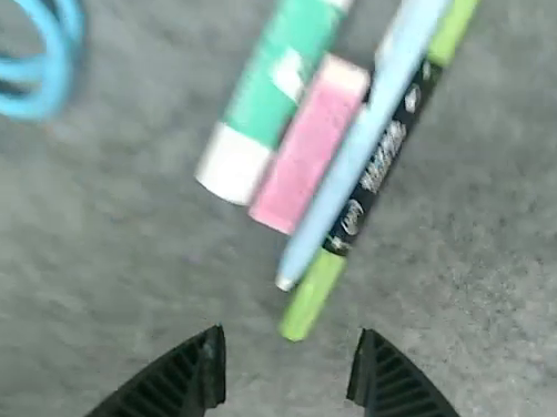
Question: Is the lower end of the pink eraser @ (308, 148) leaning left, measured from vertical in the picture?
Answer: Yes

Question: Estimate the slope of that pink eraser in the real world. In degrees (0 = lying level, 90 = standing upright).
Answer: 1 degree

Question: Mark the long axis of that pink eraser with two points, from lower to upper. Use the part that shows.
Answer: (269, 226) and (351, 63)

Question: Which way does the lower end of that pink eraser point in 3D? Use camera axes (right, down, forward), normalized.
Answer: x=-0.44, y=0.88, z=0.18

